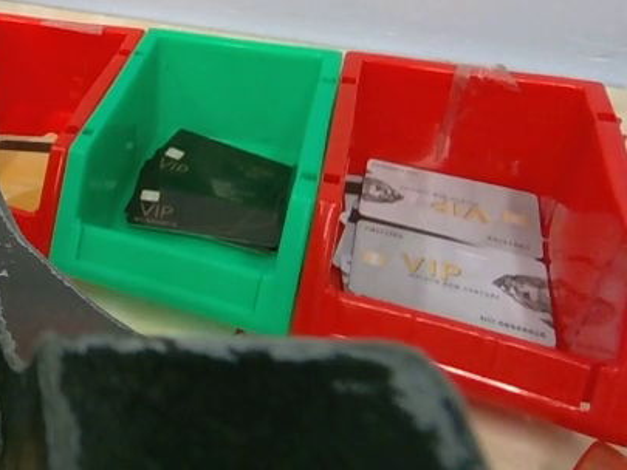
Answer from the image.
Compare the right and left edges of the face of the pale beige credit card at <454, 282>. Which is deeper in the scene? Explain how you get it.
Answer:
Normal (right, down, forward): [0.18, -0.70, -0.70]
Result: The right edge.
